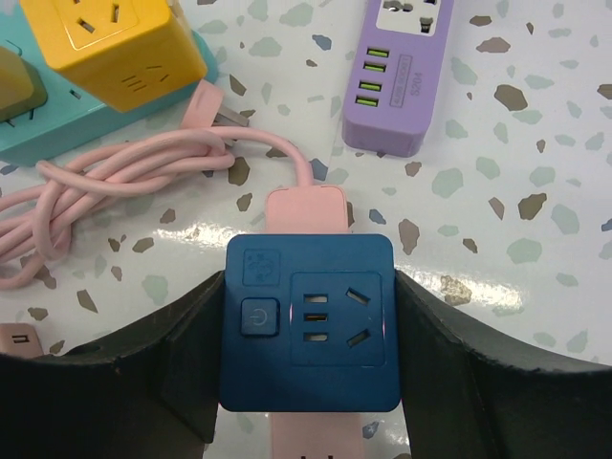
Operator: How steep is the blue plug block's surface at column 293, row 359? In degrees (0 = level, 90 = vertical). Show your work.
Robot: Normal (right, down, forward): (-0.07, -0.22, -0.97)
Up: (-0.09, -0.22, -0.97)
Result: 1°
